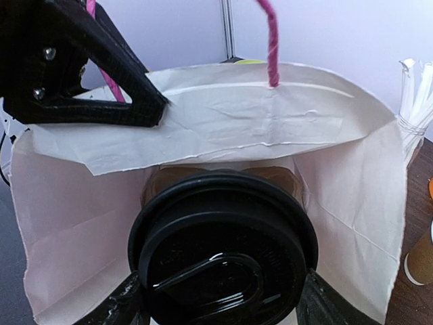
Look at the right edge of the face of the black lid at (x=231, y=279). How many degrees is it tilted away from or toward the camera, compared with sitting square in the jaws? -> toward the camera by 2 deg
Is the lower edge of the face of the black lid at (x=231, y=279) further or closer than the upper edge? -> further
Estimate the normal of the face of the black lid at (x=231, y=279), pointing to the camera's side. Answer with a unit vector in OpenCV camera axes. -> (-0.05, 0.15, -0.99)
